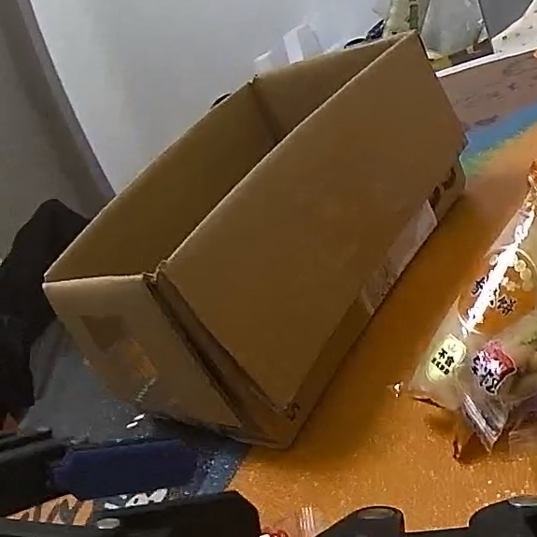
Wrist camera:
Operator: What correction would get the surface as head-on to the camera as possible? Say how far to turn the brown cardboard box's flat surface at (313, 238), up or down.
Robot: Turn it 9° down.
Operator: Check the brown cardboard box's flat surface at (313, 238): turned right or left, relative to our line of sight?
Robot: Right.
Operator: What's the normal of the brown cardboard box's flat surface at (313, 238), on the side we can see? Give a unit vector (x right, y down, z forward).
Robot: (0.57, -0.11, -0.82)
